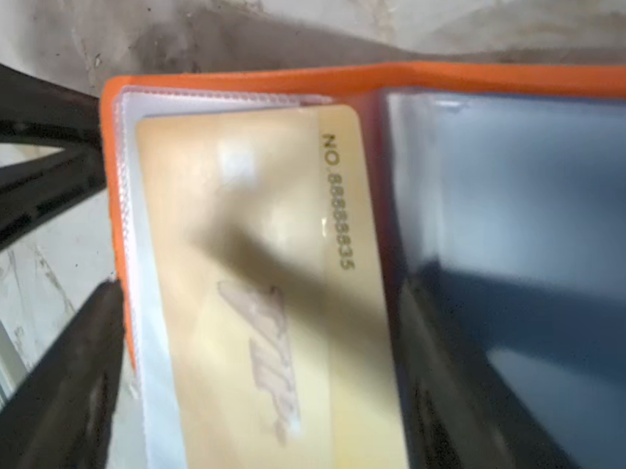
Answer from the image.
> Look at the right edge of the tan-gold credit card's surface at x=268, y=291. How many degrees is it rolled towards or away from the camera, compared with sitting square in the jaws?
31° towards the camera.
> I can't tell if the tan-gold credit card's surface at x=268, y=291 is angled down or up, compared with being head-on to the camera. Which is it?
Down.
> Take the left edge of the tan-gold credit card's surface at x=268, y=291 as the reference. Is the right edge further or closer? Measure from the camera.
Closer.
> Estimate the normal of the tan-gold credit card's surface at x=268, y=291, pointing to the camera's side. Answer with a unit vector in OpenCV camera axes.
x=-0.42, y=0.40, z=-0.81
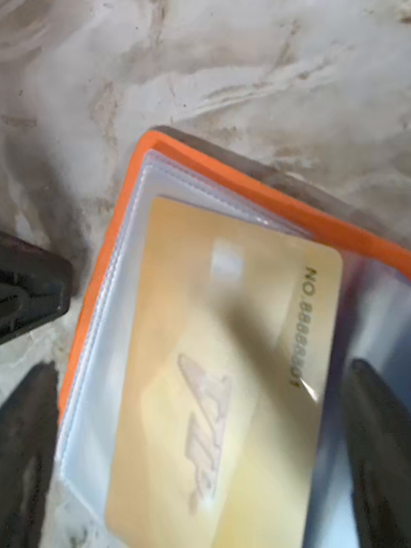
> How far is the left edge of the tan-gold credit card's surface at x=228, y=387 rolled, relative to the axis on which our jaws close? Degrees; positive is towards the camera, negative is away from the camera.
-34
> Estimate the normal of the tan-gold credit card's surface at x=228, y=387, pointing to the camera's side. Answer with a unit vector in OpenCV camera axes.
x=-0.54, y=0.16, z=-0.82
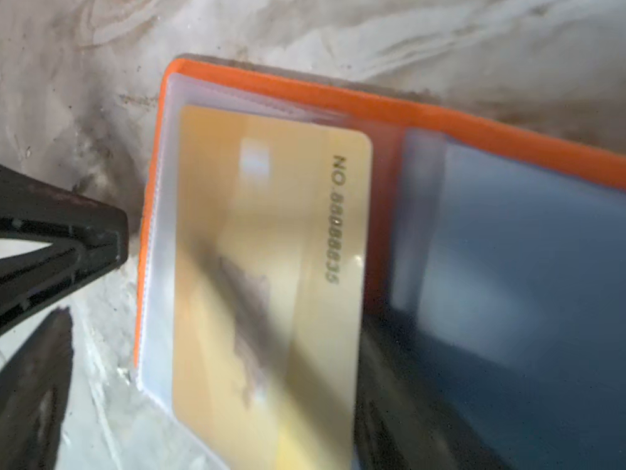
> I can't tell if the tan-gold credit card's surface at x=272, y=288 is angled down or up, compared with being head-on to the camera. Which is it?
Down.
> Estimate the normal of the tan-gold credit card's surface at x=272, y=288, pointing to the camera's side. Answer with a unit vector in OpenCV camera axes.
x=-0.40, y=0.28, z=-0.87
